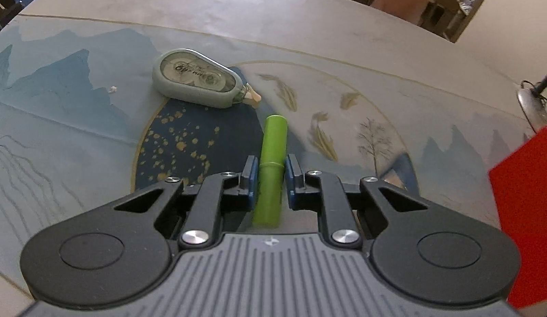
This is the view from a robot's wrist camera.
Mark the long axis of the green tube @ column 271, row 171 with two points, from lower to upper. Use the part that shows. column 265, row 227 and column 277, row 115
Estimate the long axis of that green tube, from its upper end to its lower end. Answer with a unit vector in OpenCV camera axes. x=-0.08, y=0.79, z=-0.61
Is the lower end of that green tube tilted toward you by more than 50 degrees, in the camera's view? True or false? false
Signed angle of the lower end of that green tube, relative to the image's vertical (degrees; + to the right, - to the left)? -6
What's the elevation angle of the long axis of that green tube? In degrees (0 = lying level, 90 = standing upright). 9 degrees
